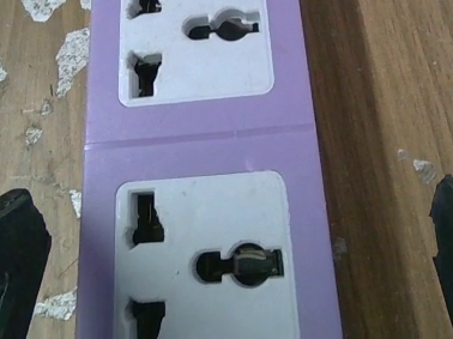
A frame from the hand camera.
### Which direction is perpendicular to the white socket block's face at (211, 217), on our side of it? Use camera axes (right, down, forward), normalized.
(-0.12, -0.12, -0.99)

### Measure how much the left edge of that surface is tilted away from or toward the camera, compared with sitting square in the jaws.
5° away

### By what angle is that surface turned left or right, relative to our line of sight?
9° left

